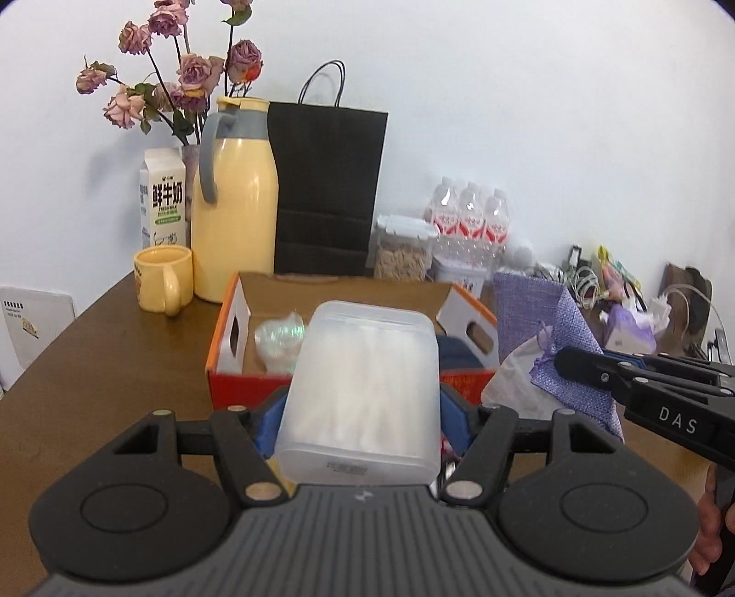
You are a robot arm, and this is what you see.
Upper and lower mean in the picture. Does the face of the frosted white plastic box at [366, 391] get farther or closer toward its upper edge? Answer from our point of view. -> Farther
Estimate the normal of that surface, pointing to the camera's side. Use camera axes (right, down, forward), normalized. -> [0.11, -0.74, -0.66]
